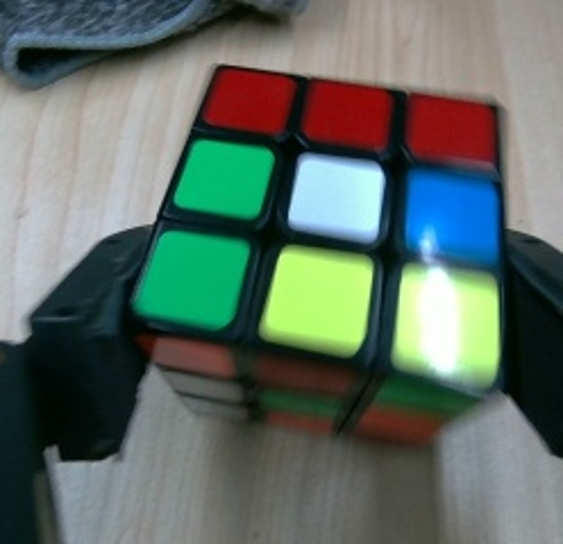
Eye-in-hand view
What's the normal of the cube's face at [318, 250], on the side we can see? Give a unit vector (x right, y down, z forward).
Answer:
x=-0.05, y=-0.43, z=-0.90
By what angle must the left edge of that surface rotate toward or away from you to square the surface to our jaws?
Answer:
Turn it toward me by 3°.
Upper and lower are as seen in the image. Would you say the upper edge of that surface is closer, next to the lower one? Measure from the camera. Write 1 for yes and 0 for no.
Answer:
0
